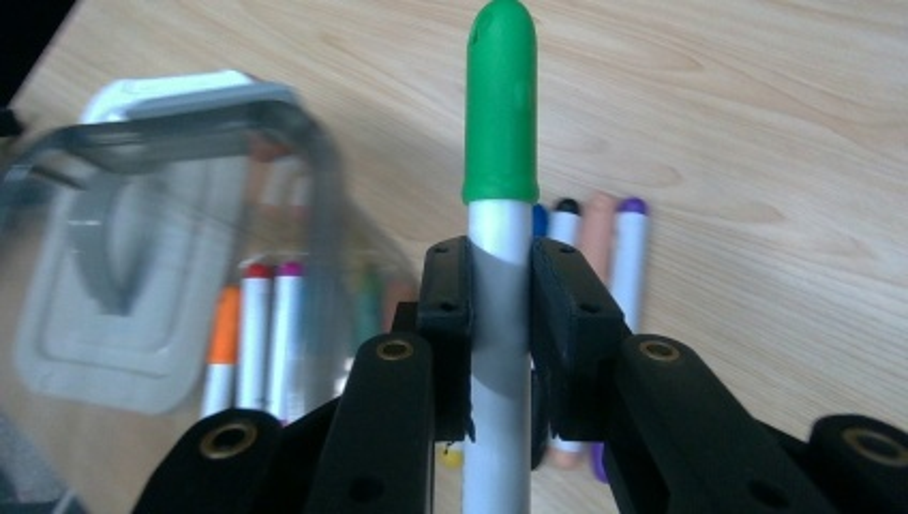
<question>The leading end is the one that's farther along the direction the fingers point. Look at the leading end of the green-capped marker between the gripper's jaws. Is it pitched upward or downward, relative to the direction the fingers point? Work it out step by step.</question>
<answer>Ends: upper <507, 0>; lower <499, 203>
Axis, lower to upper (right, down, forward): x=0.04, y=-1.00, z=0.01
Fingers: x=-0.01, y=-0.31, z=0.95
Result: Up.</answer>
